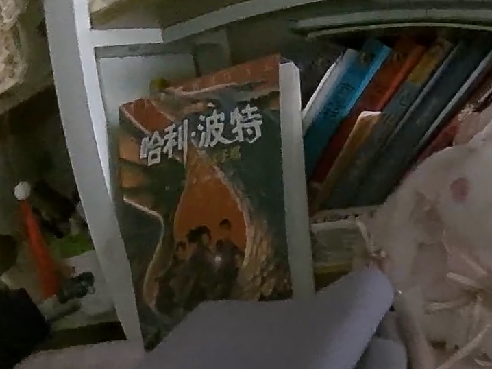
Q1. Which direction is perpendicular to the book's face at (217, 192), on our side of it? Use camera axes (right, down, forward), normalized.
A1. x=-0.56, y=0.01, z=-0.83

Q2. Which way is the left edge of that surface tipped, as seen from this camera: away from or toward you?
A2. Away.

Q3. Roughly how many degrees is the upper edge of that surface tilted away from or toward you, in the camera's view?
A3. Toward by 2 deg.

